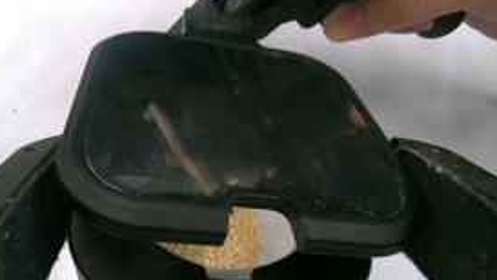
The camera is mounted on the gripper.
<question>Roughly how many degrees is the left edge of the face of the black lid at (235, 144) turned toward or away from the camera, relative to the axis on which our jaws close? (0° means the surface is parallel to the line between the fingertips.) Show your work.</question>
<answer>Normal (right, down, forward): x=0.26, y=-0.70, z=-0.67
Line between the fingertips: x=0.99, y=0.00, z=0.15
Result: 9 deg toward</answer>
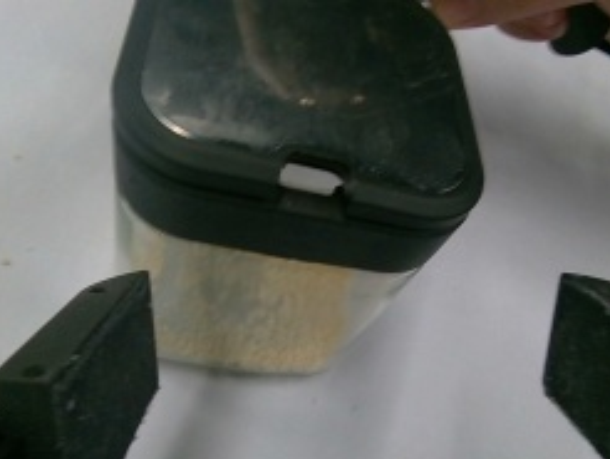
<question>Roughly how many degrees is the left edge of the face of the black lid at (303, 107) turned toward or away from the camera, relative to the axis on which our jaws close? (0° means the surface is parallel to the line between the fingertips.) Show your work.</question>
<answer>Normal (right, down, forward): x=0.28, y=-0.51, z=-0.81
Line between the fingertips: x=1.00, y=0.00, z=0.01
Result: 15 deg toward</answer>
